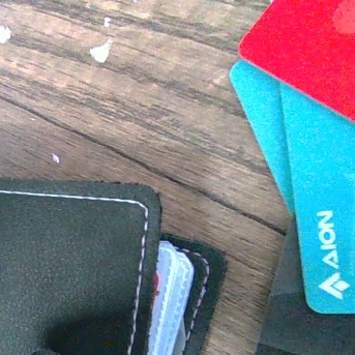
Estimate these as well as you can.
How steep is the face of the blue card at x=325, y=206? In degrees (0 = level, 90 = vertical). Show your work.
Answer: Normal (right, down, forward): [-0.21, -0.10, -0.97]
Up: [-0.16, -0.07, -0.99]
Result: 4 degrees
